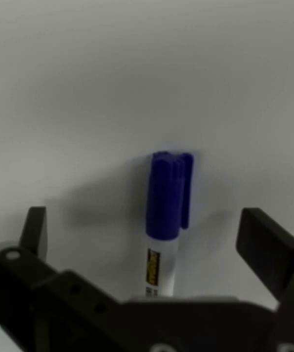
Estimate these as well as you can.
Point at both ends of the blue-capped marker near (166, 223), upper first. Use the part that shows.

(174, 152) and (156, 297)

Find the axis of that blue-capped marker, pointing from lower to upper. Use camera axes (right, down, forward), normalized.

[0.09, -0.93, -0.37]

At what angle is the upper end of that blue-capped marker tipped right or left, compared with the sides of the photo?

7 degrees right

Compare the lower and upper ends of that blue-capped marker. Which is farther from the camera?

Lower

